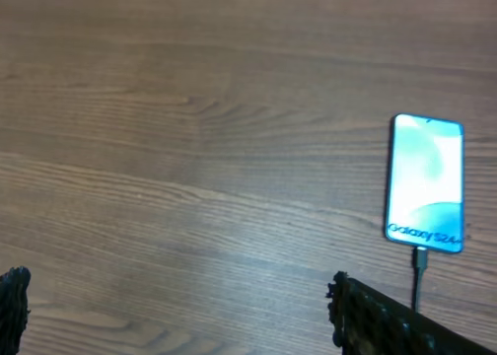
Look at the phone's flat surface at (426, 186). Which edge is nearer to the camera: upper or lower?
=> lower
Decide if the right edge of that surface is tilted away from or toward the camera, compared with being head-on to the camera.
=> away
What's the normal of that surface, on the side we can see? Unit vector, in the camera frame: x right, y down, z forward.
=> (0.09, -0.33, -0.94)
